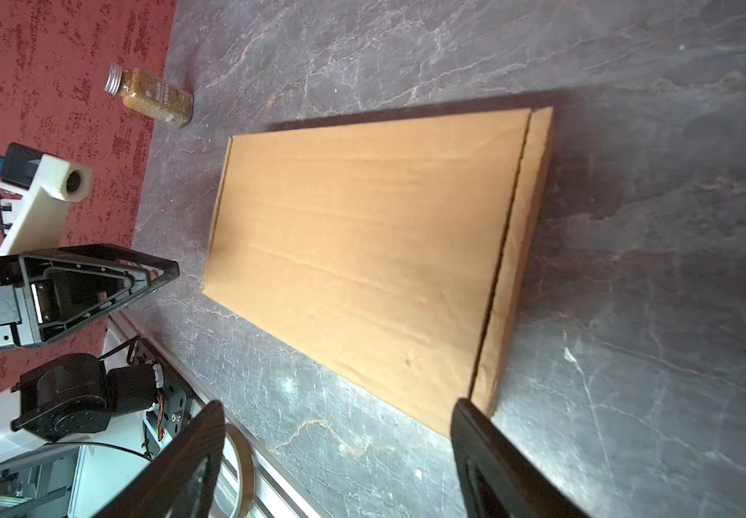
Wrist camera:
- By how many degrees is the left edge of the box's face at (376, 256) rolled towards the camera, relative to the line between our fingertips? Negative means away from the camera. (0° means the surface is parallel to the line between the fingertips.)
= -38
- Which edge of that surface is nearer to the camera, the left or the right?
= the right edge
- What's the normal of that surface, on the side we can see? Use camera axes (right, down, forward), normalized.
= (-0.50, -0.09, -0.86)
